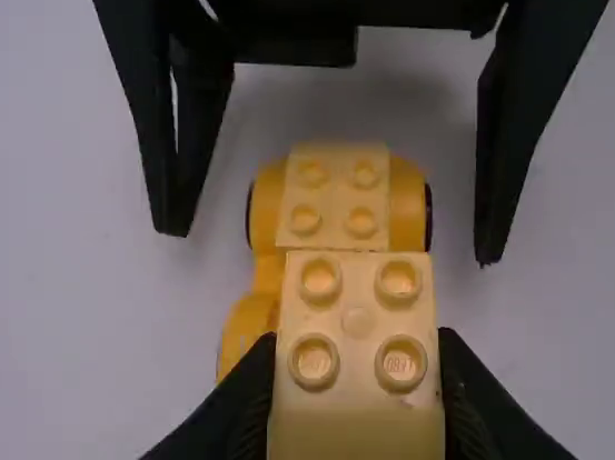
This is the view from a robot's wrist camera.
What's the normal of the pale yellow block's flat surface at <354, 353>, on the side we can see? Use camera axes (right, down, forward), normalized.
[-0.09, -0.45, -0.89]
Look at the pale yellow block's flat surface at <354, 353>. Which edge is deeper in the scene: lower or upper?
Upper
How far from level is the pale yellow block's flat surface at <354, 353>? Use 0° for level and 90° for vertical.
2 degrees
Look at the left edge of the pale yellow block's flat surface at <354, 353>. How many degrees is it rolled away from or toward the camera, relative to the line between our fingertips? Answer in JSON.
{"direction": "toward", "degrees": 1}
